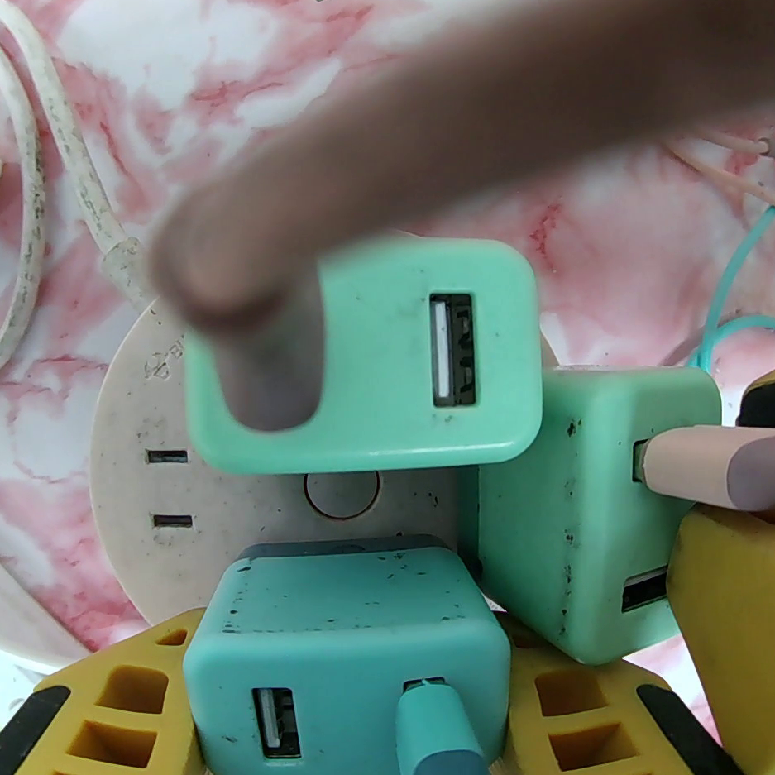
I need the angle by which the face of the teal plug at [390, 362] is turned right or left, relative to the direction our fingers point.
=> Right by 1°.
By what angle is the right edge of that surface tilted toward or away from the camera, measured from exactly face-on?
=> Away from the camera by 8°.
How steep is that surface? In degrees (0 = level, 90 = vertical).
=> 6°.
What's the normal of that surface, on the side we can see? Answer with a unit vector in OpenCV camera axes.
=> (0.13, 0.03, -0.99)
